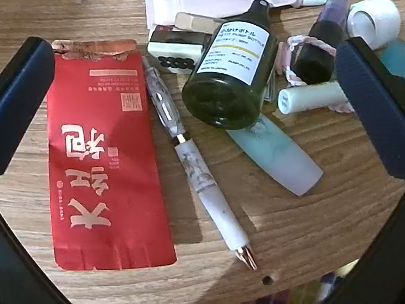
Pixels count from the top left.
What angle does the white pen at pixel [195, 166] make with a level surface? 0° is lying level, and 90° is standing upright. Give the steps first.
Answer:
Ends: lower [256, 269]; upper [142, 56]
Axis, upper to lower (right, down, forward): [0.44, 0.88, -0.17]
Up: [0.11, -0.30, -0.95]
Result: 3°
